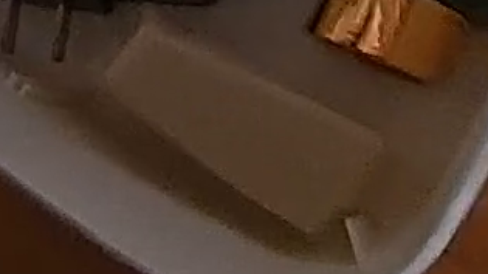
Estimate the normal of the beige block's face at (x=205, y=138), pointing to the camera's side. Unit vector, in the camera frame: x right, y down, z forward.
[-0.18, 0.06, -0.98]

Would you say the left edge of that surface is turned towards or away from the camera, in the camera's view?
away

